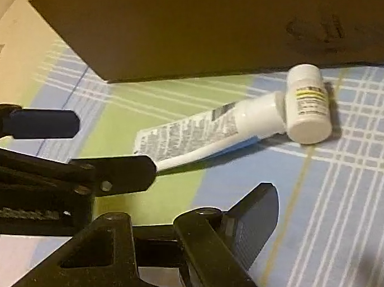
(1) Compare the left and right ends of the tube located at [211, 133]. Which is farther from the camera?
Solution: The left end
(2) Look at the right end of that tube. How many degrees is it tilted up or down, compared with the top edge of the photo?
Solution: 18° up
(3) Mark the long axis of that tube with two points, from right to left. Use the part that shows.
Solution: [288, 109] and [134, 157]
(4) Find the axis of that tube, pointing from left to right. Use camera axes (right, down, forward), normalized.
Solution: x=0.73, y=-0.23, z=-0.65
